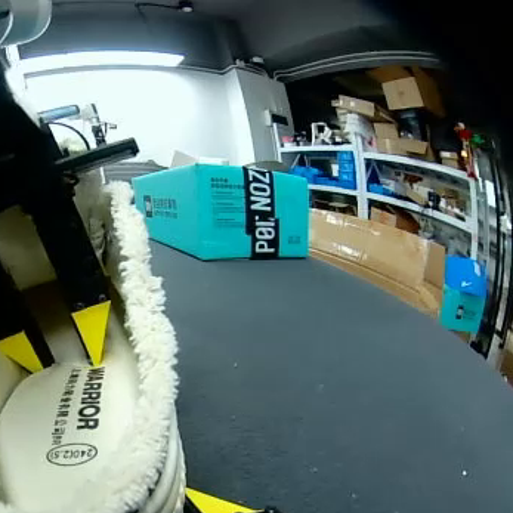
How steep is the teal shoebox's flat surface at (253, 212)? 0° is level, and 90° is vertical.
88°

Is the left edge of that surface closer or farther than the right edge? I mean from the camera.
closer

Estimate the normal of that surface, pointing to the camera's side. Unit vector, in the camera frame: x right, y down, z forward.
(0.59, 0.21, -0.78)

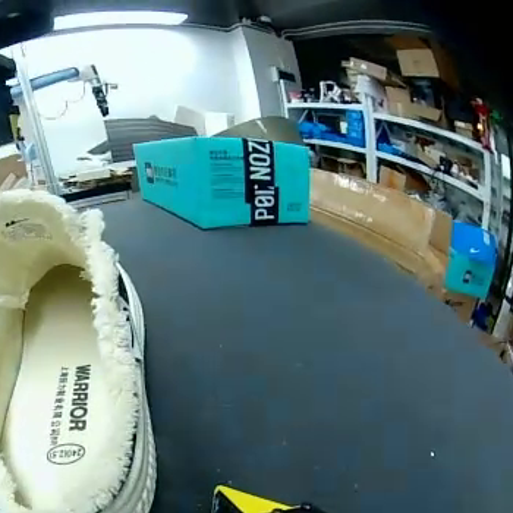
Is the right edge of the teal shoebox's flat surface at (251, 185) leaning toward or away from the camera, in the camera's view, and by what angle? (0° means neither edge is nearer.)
35° away

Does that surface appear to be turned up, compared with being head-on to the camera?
no

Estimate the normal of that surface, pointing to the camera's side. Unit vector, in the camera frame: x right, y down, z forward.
(0.55, 0.35, -0.75)

